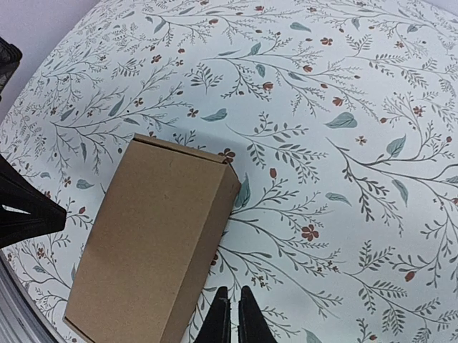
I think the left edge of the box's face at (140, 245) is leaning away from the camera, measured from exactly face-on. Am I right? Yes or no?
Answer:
yes
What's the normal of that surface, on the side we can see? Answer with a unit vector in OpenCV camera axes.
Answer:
[-0.20, -0.37, -0.91]
